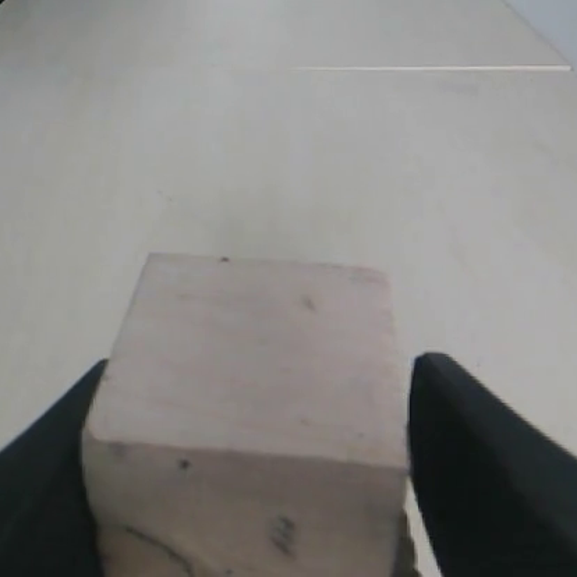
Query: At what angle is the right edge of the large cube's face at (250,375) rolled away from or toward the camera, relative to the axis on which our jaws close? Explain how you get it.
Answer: Normal (right, down, forward): [0.02, -0.74, -0.67]
Line between the fingertips: [1.00, 0.02, 0.05]
Result: 2 degrees toward the camera.
